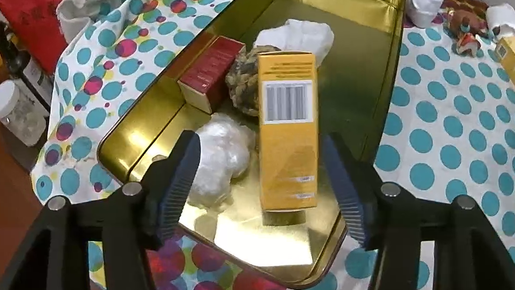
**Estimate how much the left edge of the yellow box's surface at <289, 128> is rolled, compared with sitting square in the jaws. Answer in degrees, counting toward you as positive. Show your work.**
Normal (right, down, forward): x=-0.11, y=0.12, z=-0.99
Line between the fingertips: x=1.00, y=0.00, z=0.00
Result: -6

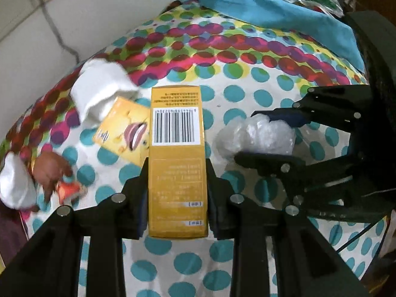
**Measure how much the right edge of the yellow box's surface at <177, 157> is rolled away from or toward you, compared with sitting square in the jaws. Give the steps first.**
Normal (right, down, forward): x=0.07, y=-0.17, z=-0.98
Line between the fingertips: x=0.99, y=-0.01, z=0.13
Result: Toward me by 3 degrees.

